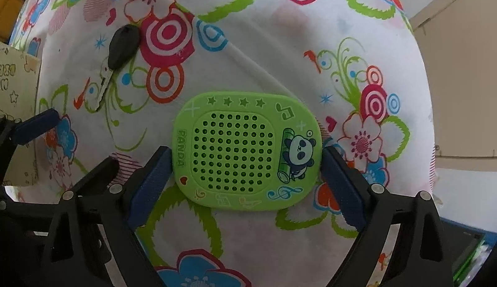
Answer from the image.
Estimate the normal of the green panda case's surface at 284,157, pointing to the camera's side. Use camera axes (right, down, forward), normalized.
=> x=0.00, y=0.06, z=-1.00
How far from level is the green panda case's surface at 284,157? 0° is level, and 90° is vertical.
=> 1 degree
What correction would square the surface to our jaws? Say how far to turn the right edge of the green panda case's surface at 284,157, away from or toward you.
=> turn it 1 degree away from me
